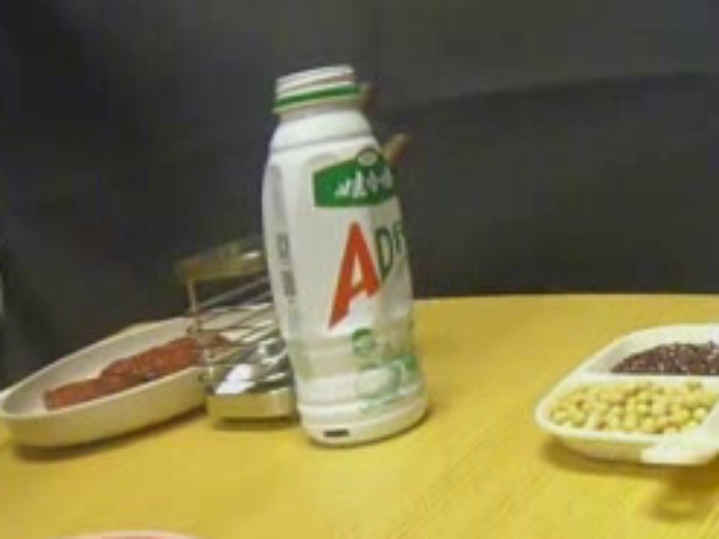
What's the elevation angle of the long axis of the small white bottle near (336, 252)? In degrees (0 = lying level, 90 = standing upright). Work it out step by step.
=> Ends: lower (373, 439); upper (315, 68)
Axis, upper to lower (right, down, forward): [0.18, 0.98, 0.07]
Up: [-0.23, -0.96, -0.16]
Result: 84°.
